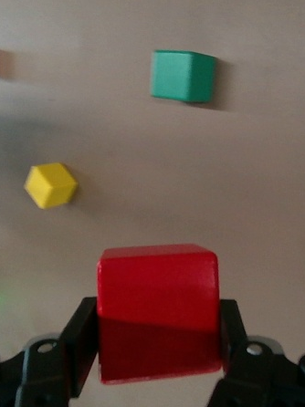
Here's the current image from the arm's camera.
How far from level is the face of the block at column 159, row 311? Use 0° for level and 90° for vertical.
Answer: 43°
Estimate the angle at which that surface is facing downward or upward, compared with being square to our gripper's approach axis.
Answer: 10° upward
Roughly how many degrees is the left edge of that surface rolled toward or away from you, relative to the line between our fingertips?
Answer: 6° toward me
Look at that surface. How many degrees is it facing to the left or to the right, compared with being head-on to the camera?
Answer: 3° to the right
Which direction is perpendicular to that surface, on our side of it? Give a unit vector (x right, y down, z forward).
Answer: [0.02, -0.03, -1.00]
